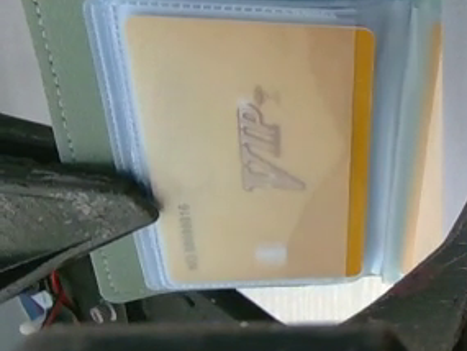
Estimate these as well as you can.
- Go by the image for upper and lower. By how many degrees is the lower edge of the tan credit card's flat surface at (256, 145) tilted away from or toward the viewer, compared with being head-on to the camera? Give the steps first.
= Normal (right, down, forward): x=-0.14, y=0.58, z=-0.81
Result: 33° away from the viewer.
